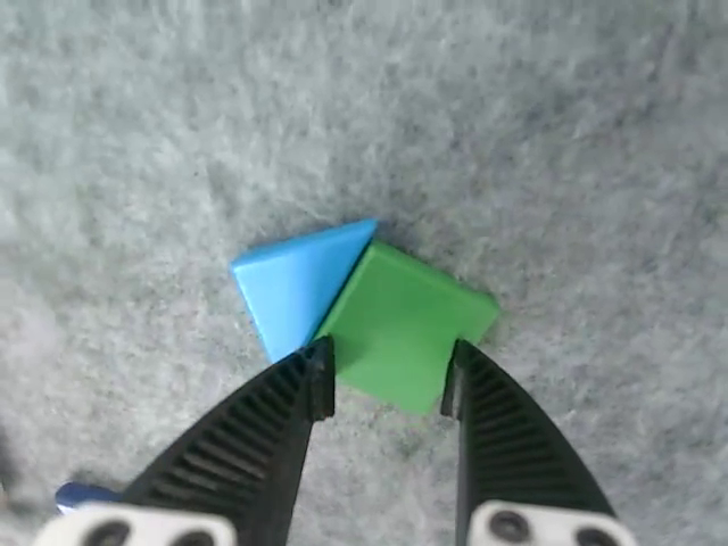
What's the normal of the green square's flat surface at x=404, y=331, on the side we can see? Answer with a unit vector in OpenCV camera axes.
x=-0.01, y=0.42, z=-0.91
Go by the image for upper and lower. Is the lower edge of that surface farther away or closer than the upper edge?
farther away
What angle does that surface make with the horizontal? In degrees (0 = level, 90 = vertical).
2 deg
